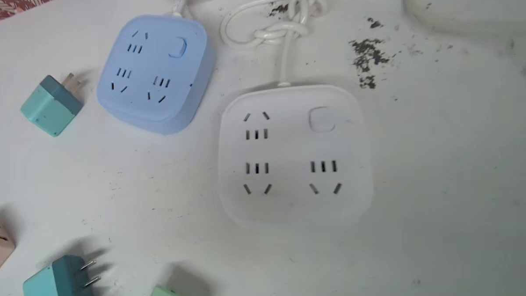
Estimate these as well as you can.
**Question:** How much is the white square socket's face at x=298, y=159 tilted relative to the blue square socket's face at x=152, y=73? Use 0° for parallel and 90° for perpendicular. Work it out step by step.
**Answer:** Normal (right, down, forward): [-0.05, -0.41, -0.91]
Other normal: [-0.08, -0.30, -0.95]
Result: 7 degrees

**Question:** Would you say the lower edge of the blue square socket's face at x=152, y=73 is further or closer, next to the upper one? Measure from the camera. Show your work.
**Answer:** Normal (right, down, forward): [-0.08, -0.30, -0.95]
Result: closer

